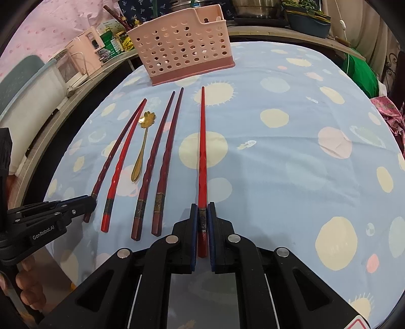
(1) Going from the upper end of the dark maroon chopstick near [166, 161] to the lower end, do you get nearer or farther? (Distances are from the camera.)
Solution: nearer
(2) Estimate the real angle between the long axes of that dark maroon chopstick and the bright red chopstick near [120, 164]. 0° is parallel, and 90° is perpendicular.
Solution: 2 degrees
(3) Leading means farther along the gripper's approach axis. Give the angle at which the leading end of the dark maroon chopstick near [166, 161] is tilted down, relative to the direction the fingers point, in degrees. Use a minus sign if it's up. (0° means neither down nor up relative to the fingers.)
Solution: -43
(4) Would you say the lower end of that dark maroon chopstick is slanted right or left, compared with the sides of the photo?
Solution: left
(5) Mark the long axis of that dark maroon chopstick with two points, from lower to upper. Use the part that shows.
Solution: [155, 236] and [182, 87]
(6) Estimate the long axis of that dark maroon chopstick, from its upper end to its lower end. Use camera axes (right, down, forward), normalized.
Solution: (-0.02, 0.83, -0.56)
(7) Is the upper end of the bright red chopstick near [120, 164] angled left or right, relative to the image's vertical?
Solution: right
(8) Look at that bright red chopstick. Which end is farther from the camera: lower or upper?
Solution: the upper end
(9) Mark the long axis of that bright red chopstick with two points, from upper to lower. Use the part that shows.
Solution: [146, 99] and [104, 232]
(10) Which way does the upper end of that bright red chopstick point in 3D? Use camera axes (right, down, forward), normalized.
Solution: (-0.01, -0.82, 0.57)
